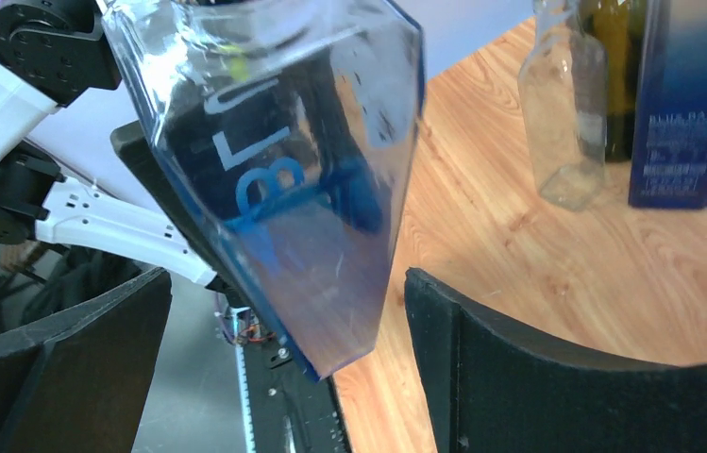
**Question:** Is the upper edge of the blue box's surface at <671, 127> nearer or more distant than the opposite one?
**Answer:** nearer

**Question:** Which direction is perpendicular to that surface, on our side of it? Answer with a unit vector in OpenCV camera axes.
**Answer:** x=-0.34, y=0.85, z=-0.41

